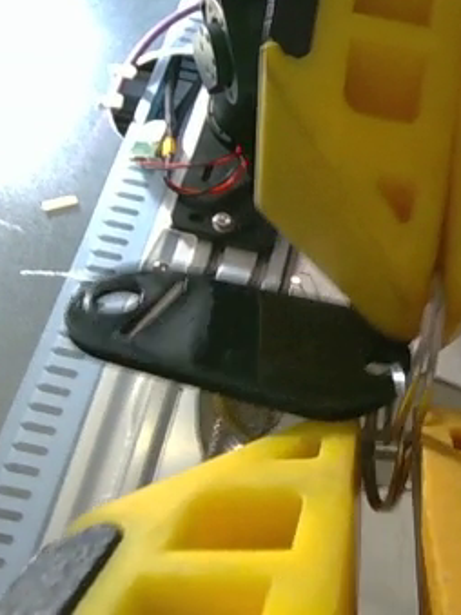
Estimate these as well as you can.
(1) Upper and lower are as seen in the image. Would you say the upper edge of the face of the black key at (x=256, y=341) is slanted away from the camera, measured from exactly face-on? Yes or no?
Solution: Yes
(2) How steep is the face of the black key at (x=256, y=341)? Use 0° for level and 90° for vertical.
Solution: 23 degrees
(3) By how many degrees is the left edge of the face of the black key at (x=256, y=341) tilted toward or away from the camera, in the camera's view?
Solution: Away by 3 degrees
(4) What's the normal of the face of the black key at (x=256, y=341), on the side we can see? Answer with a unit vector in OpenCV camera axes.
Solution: x=-0.06, y=-0.68, z=-0.73
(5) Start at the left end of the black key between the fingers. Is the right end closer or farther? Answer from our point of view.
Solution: Closer
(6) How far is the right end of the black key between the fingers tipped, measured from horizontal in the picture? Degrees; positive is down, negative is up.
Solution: 14
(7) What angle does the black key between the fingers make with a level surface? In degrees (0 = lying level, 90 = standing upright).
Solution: 11 degrees
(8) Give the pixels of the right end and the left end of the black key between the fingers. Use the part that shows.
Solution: (x=405, y=384) and (x=69, y=303)
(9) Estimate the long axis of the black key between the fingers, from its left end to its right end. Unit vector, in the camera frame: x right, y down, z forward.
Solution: x=0.93, y=0.23, z=-0.28
